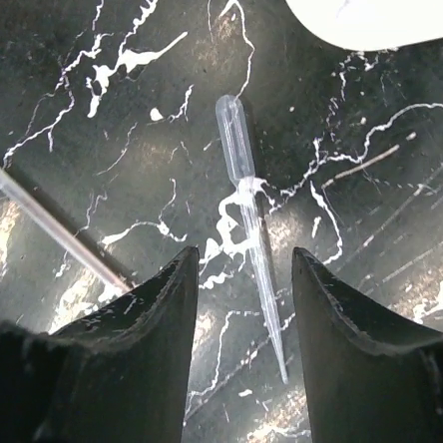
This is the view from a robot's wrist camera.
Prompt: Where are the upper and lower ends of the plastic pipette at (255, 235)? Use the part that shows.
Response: (226, 95) and (284, 383)

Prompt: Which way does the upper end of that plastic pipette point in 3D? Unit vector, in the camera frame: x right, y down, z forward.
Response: x=-0.21, y=-0.93, z=-0.31

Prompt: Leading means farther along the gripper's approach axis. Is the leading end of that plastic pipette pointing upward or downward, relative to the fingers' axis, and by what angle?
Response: 58° upward

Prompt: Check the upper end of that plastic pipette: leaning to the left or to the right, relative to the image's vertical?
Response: To the left

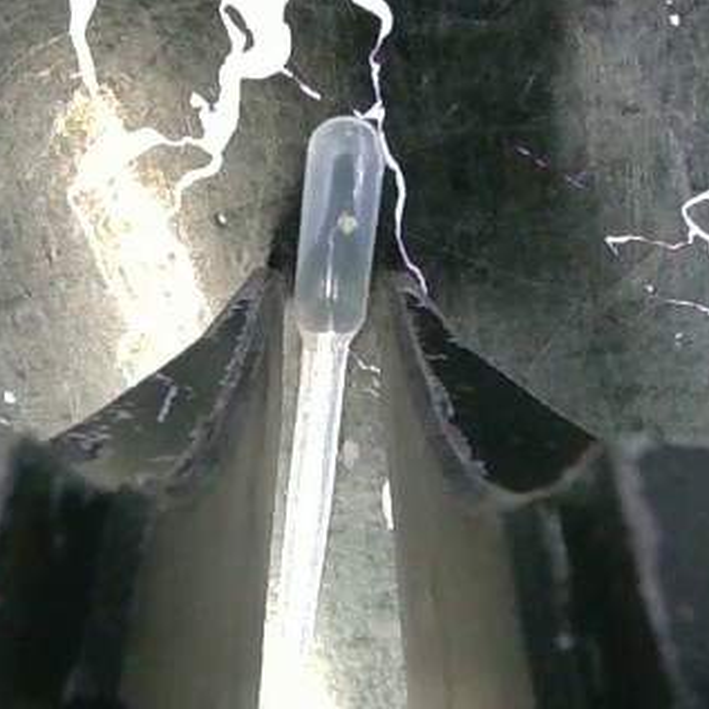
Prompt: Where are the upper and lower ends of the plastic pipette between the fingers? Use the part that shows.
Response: (348, 116) and (293, 659)

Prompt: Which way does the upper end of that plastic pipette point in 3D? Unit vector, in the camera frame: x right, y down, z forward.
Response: x=0.10, y=-0.84, z=-0.54

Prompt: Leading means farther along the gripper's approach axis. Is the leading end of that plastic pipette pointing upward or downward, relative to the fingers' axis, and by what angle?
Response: 62° upward

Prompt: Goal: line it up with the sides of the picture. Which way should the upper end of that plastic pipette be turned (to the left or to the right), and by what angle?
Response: Turn it 6° to the left

